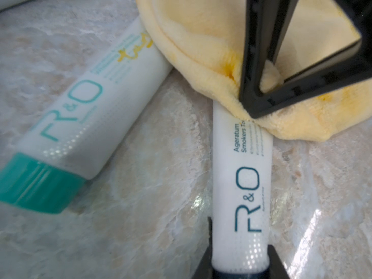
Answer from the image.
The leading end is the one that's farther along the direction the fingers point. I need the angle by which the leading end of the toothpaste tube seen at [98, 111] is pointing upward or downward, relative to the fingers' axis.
38° upward.
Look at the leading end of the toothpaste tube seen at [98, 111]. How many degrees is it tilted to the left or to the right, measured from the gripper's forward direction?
20° to the right.
